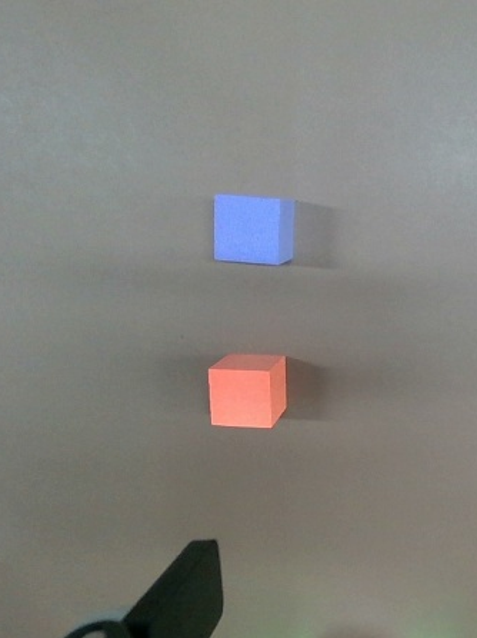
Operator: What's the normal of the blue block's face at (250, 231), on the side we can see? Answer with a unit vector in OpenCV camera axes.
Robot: x=-0.32, y=0.20, z=-0.92
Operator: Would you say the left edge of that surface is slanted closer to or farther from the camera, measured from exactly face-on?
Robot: farther from the camera
